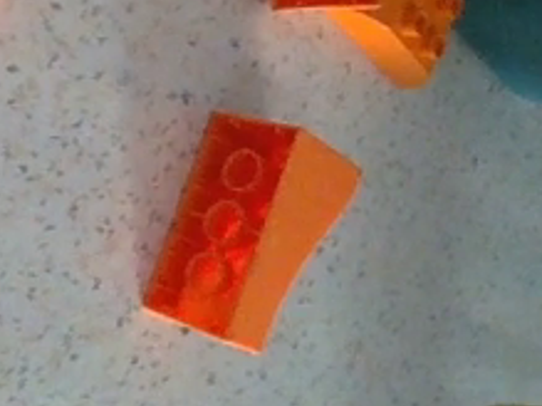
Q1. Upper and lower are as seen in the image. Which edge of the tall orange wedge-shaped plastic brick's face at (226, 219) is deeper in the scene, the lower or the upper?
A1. Upper

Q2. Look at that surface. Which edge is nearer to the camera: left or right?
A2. Right

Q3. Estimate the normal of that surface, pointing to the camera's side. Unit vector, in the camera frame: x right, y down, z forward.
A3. x=-0.46, y=-0.29, z=-0.84

